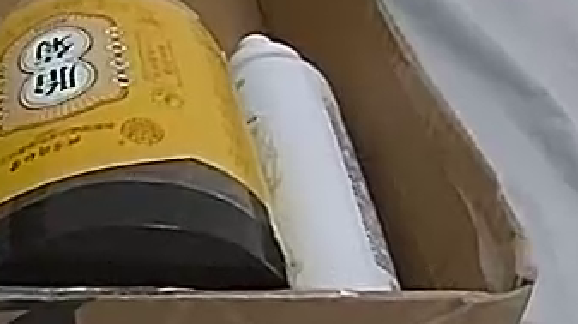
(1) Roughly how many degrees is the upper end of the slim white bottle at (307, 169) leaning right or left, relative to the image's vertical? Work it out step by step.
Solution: Ends: upper (260, 32); lower (349, 307)
Result: 18° left
